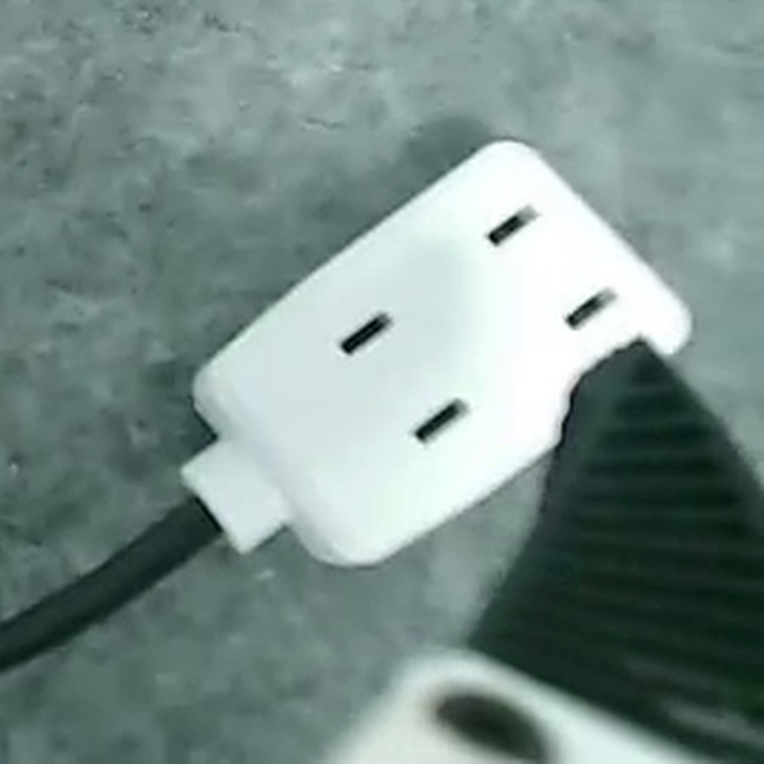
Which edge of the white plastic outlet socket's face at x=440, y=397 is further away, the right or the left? Right.
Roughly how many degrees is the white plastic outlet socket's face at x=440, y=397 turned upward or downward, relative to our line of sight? 7° up.
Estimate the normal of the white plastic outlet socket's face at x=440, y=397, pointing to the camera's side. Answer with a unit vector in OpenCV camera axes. x=0.19, y=-0.13, z=-0.97
